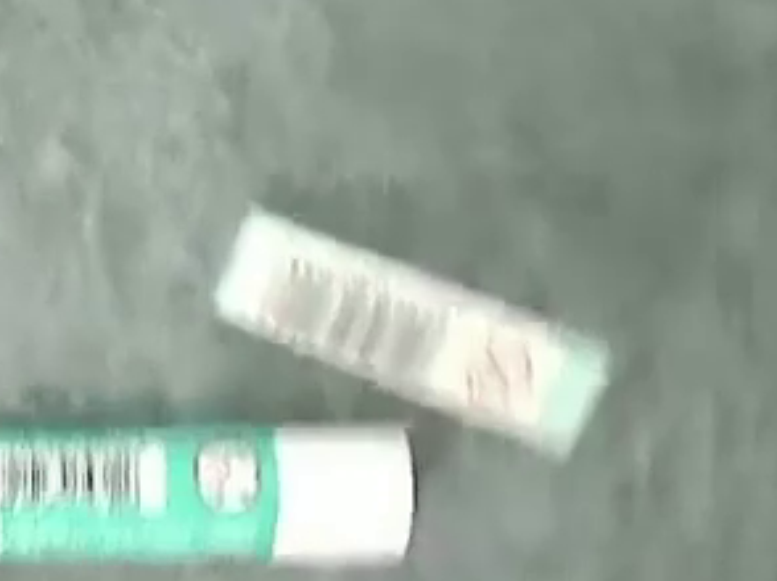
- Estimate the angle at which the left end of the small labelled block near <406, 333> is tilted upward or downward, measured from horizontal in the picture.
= Up by 21°
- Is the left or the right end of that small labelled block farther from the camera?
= Right
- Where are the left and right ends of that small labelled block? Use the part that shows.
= <224, 264> and <596, 405>
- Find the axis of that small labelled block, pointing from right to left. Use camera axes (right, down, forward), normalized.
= x=-0.90, y=-0.36, z=-0.23
